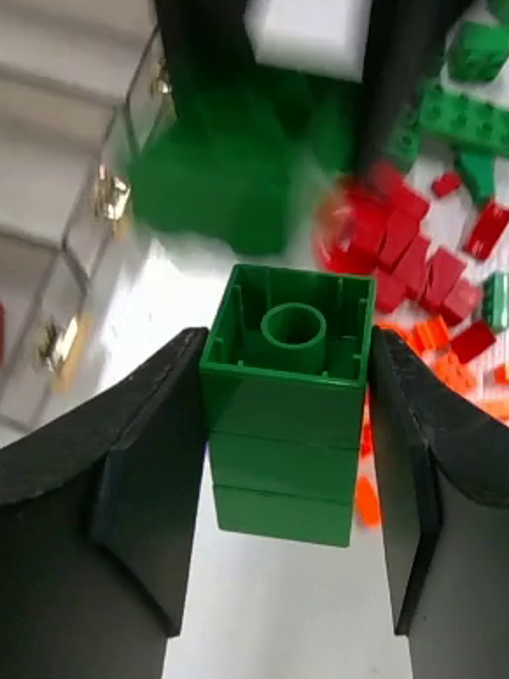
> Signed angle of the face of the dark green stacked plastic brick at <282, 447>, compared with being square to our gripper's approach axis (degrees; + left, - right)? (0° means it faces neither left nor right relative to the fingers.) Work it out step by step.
Normal (right, down, forward): [-0.16, 0.71, -0.68]
Fingers: [0.05, -0.84, 0.54]
Result: 6
